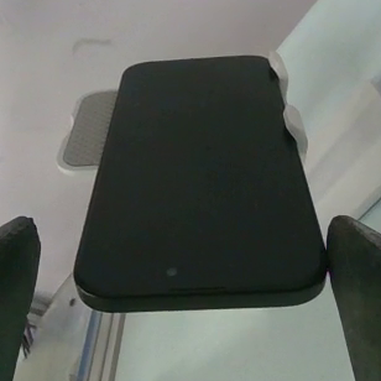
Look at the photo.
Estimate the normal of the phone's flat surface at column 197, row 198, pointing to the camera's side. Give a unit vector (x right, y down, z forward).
x=-0.08, y=-0.79, z=-0.61
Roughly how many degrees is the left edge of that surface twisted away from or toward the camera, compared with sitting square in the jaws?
Away from the camera by 4 degrees.
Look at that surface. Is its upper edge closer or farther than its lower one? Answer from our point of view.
Farther.
